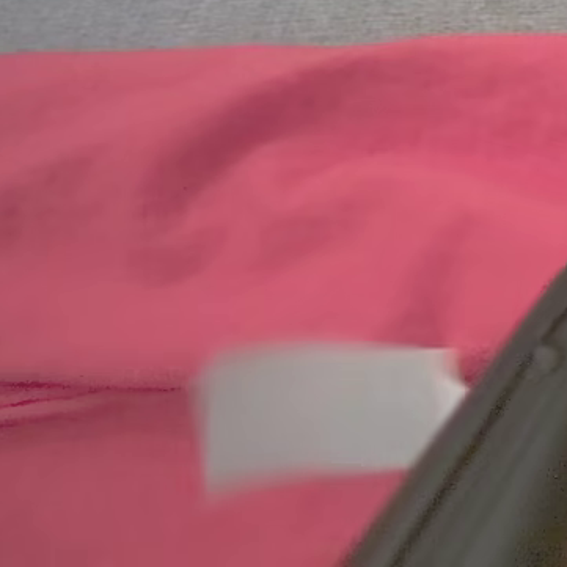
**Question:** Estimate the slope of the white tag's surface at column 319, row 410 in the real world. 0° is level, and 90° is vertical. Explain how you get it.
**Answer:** Normal (right, down, forward): x=-0.64, y=0.07, z=-0.76
Up: x=-0.53, y=-0.35, z=-0.77
Result: 25°

